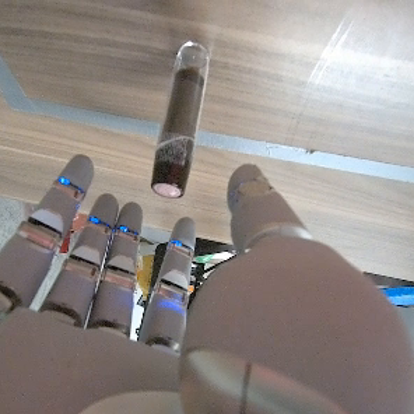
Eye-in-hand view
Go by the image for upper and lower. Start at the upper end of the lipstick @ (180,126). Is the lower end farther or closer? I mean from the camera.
Closer.
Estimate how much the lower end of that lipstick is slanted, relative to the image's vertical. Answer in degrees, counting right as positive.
-12
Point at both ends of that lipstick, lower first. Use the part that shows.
(165,197) and (197,42)
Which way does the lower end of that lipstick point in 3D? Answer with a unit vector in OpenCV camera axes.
(-0.16, 0.90, -0.40)
